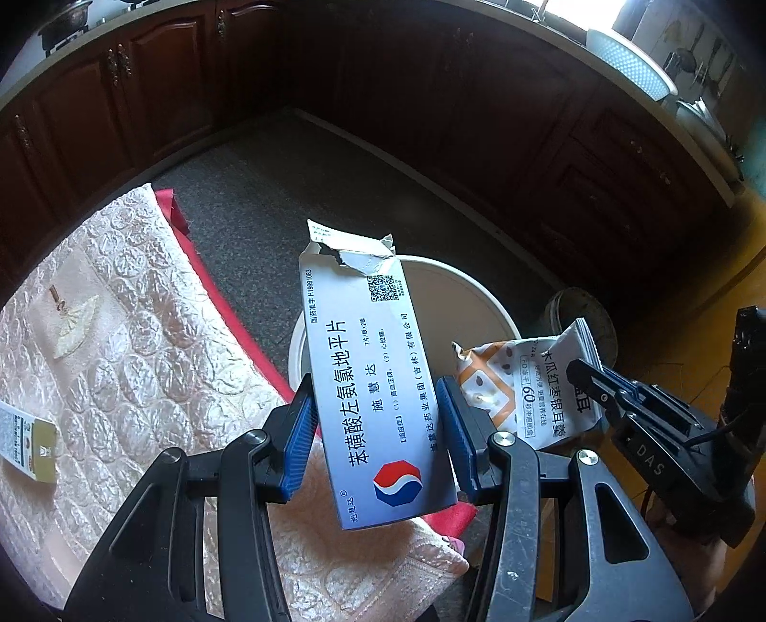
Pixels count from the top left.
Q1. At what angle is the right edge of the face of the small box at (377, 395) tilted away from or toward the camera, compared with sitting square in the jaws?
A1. 11 degrees away from the camera

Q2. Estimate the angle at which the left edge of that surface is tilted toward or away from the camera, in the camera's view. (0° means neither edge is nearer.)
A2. 11 degrees toward the camera

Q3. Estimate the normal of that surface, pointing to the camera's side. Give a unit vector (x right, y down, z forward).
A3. x=0.21, y=-0.38, z=-0.90

